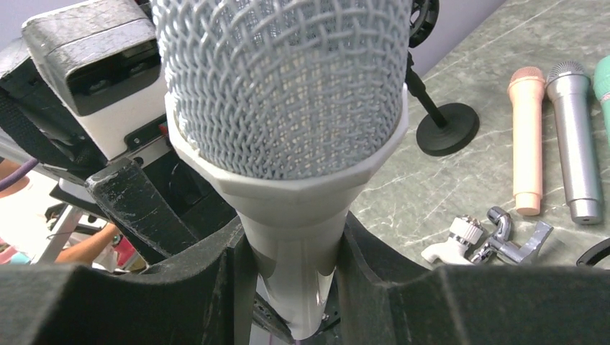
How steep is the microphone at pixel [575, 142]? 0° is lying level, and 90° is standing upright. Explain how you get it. Ends: upper [563, 61]; lower [587, 223]
Axis, lower to upper (right, down, forward): [0.24, -0.88, 0.40]
Up: [-0.66, -0.52, -0.54]
Result: 5 deg
